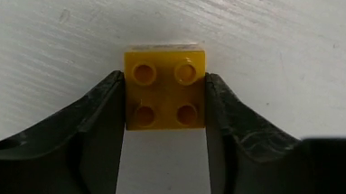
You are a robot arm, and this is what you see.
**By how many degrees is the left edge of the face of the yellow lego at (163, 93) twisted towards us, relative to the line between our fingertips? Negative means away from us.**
1

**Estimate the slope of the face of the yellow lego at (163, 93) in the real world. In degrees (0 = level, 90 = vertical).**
4°.

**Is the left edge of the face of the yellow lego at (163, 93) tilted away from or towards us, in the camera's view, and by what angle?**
2° away.

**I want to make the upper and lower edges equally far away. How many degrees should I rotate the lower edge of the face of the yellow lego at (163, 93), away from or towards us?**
Turn it 14° towards us.

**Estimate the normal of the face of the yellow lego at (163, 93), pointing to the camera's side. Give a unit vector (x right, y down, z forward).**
[0.00, 0.25, -0.97]

